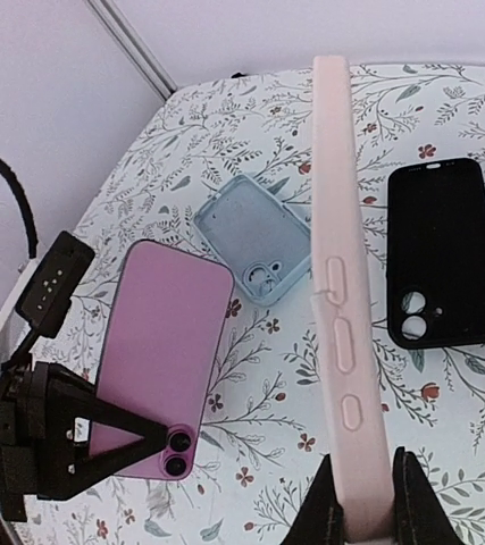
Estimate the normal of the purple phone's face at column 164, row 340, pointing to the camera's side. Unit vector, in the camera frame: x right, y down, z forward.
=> (0.36, 0.05, -0.93)
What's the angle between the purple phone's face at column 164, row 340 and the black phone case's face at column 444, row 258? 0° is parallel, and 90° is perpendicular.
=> 66°
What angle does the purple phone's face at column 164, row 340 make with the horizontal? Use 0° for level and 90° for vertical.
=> 64°
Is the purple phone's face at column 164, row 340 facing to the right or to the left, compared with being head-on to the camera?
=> right
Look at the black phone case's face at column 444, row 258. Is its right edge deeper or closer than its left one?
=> closer
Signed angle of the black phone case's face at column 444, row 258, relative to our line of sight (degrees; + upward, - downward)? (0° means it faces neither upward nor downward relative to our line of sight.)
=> 29
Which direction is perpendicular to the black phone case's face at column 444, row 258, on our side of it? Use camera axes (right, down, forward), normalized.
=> (-0.58, -0.44, -0.69)
